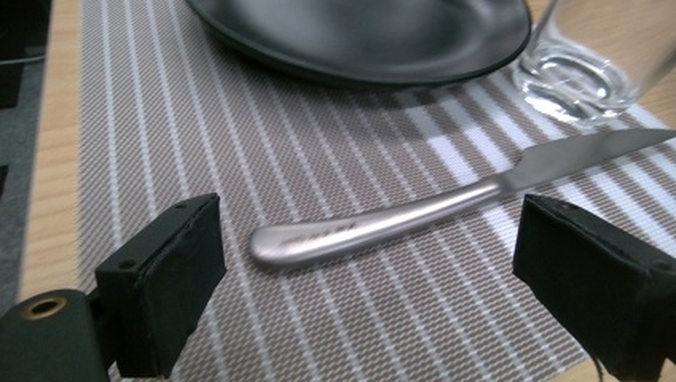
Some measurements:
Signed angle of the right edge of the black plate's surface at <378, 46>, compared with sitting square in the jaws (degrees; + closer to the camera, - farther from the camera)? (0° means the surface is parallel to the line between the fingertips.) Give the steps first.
Normal (right, down, forward): [0.08, -0.61, -0.79]
Line between the fingertips: [1.00, 0.00, 0.00]
Result: -5

